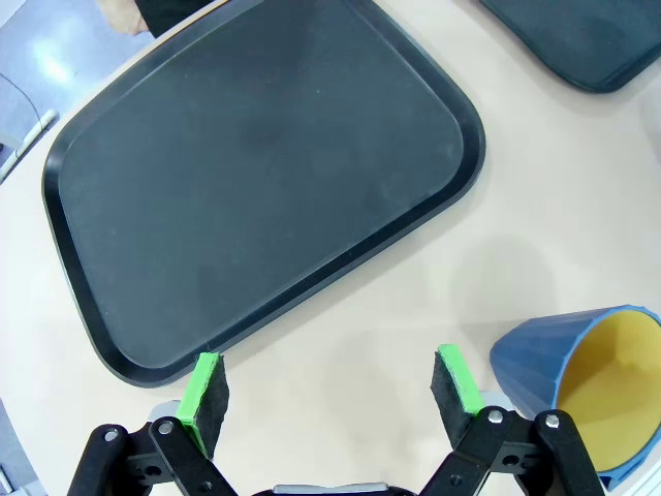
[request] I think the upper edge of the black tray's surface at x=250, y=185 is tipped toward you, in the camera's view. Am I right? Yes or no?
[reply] No.
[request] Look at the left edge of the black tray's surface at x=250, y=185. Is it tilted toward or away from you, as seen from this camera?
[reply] Away from me.
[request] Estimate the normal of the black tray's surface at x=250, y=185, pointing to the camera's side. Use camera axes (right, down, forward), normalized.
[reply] x=-0.10, y=-0.14, z=-0.98
